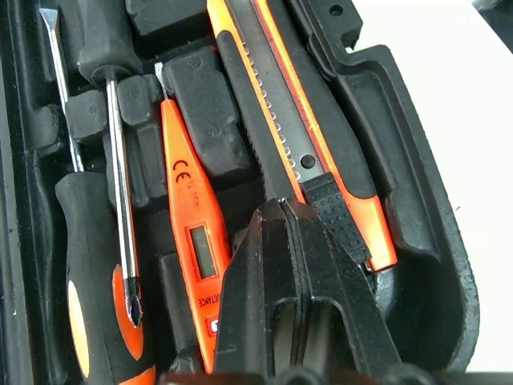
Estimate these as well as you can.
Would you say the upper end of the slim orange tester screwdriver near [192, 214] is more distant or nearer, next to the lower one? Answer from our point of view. more distant
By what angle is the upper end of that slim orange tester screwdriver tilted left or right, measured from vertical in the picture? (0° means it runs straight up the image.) 11° left
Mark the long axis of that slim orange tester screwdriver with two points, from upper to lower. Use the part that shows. [164, 63] and [221, 369]
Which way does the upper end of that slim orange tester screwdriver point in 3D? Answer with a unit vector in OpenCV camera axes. [-0.23, -0.94, 0.27]
